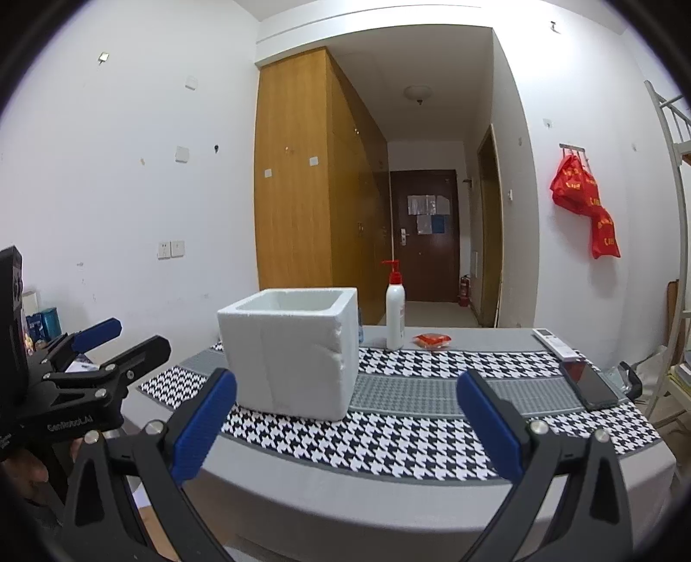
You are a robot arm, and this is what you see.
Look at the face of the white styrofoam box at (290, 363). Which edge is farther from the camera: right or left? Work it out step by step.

Normal (right, down, forward): (-0.17, 0.15, -0.97)
Result: left

